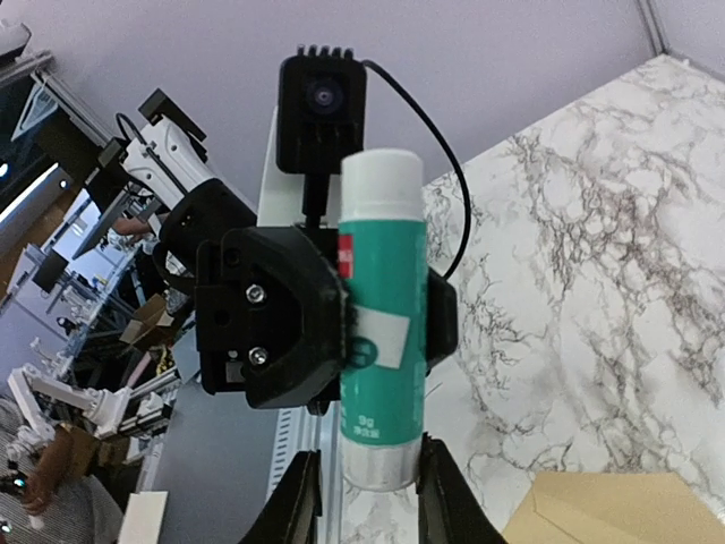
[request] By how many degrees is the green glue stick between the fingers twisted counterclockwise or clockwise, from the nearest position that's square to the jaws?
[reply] 2° counterclockwise
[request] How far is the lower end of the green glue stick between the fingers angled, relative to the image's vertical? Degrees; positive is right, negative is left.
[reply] 2
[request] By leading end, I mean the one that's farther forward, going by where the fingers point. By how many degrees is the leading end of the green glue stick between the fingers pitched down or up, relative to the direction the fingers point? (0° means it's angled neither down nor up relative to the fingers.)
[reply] 65° up
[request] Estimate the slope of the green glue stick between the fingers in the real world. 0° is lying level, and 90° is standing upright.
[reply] 40°
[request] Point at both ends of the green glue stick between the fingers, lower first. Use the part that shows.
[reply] (389, 491) and (376, 150)
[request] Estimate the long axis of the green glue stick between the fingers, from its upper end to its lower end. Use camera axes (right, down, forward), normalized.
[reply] [0.04, 1.00, 0.03]
